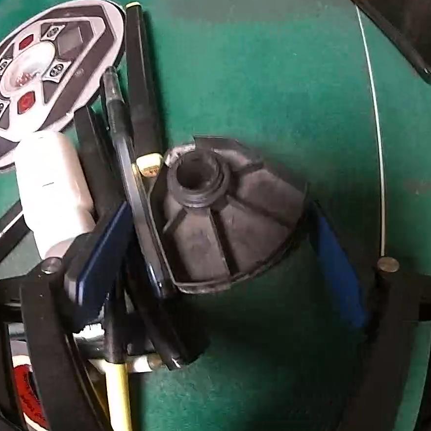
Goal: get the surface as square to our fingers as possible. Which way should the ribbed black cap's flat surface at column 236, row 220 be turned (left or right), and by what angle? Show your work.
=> Normal (right, down, forward): x=-0.17, y=-0.10, z=-0.98
Fingers: x=0.01, y=-0.53, z=0.85
Result: Turn it right by 11°
